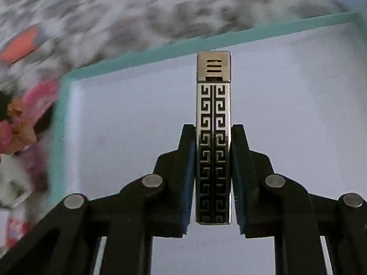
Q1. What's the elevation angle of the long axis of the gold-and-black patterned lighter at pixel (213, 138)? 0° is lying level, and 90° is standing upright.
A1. 15 degrees.

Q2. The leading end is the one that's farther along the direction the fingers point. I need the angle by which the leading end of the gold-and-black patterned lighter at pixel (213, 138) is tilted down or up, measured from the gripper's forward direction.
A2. 58 degrees up.

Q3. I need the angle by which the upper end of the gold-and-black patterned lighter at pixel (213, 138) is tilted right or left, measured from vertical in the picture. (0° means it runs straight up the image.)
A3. 0 degrees.

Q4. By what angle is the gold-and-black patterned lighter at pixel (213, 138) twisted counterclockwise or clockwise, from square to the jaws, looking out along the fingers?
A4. 0 degrees.

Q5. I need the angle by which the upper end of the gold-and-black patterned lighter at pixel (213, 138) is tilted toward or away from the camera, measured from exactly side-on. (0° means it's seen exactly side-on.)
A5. 1 degree away.

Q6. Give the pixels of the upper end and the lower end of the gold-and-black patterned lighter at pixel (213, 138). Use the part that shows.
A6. (213, 51) and (212, 224)

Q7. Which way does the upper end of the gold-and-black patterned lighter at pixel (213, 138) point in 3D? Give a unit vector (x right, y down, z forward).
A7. (0.02, -1.00, 0.02)

